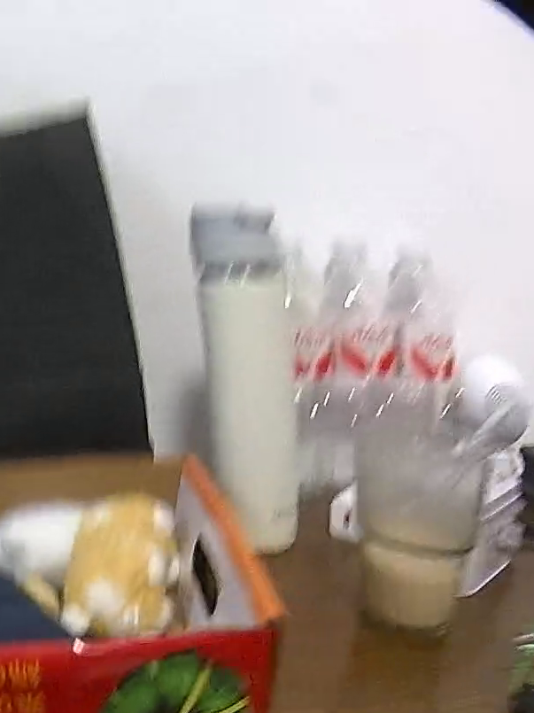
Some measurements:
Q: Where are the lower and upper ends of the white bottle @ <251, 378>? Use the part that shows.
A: <256, 553> and <227, 204>
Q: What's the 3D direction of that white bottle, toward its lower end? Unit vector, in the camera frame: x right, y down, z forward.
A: x=0.04, y=0.99, z=0.10
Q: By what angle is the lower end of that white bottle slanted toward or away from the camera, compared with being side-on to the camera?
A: 8 degrees away
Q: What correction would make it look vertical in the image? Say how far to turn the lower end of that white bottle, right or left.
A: turn it 5 degrees left
